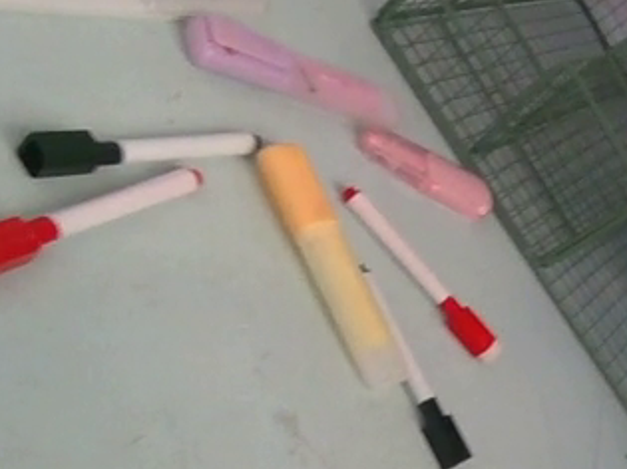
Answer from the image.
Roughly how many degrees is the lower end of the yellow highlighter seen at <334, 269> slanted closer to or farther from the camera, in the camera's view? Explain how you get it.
Ends: lower <391, 386>; upper <273, 144>
Axis, upper to lower (right, down, forward): (0.40, 0.89, -0.23)
Result: Closer by 11 deg

